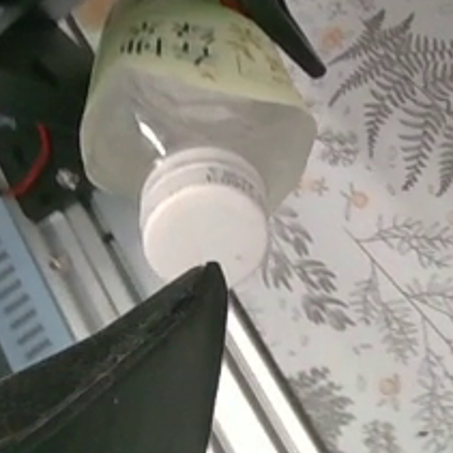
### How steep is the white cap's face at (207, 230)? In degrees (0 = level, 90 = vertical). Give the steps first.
Normal (right, down, forward): (0.04, 0.44, -0.90)
Up: (-0.36, -0.28, -0.89)
Result: 48 degrees

